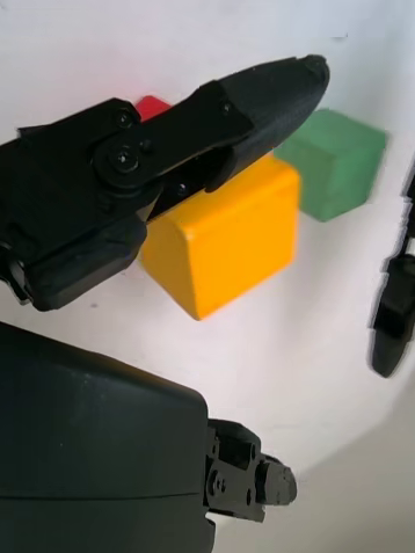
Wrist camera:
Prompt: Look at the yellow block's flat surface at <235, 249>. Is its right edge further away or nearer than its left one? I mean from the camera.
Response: further away

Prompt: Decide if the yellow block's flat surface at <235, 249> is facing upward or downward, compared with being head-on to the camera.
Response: downward

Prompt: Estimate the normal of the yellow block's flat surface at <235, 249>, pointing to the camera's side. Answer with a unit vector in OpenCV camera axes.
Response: [0.56, 0.56, -0.61]

